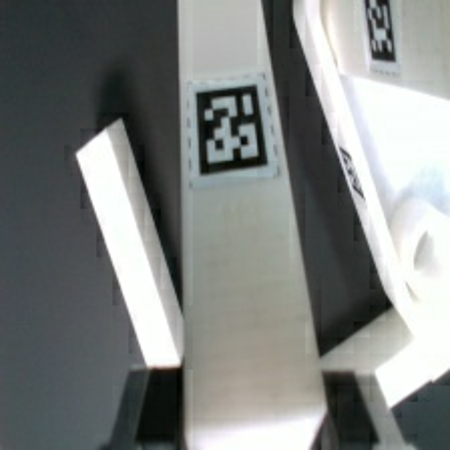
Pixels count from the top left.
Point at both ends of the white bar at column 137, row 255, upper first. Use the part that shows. column 97, row 137 and column 174, row 370
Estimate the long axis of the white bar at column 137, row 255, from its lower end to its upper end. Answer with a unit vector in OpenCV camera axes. x=-0.42, y=-0.86, z=-0.27
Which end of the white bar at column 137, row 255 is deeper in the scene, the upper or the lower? Lower.
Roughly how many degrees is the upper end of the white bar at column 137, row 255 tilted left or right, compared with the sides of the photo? 18 deg left.
